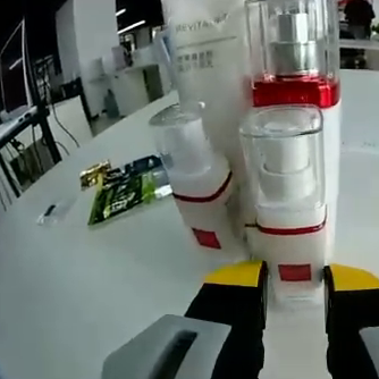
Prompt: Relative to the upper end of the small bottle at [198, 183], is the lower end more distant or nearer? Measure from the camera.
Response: More distant.

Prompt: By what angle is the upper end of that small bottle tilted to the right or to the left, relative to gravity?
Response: Left by 1°.

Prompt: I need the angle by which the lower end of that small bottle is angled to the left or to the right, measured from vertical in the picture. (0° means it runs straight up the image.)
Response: Right by 19°.

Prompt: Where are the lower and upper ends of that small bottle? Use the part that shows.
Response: [229, 260] and [175, 104]

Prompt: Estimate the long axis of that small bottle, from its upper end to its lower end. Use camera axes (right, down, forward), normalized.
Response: x=0.32, y=0.87, z=0.38

